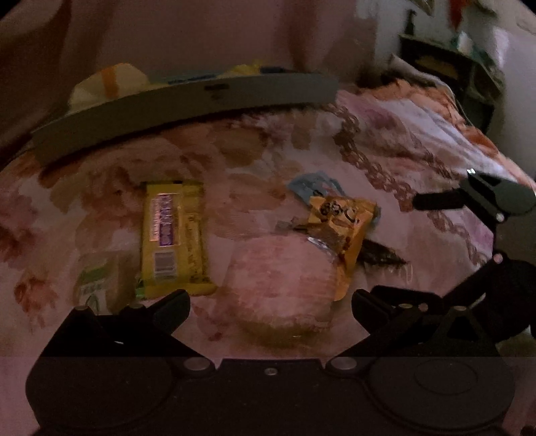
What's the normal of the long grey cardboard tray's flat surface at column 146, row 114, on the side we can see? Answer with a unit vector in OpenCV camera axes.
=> [0.49, 0.62, -0.61]
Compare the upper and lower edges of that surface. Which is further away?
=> The lower edge
